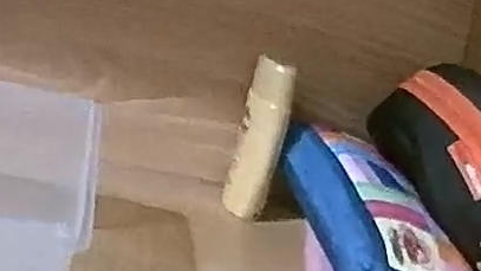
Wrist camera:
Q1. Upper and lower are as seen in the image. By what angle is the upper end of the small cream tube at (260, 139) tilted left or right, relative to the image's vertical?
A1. 13° right.

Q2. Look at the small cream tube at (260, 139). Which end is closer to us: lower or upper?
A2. Upper.

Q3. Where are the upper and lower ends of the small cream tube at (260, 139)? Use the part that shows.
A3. (278, 58) and (240, 220)

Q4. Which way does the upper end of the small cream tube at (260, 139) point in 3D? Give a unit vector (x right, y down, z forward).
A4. (0.24, -0.93, -0.28)

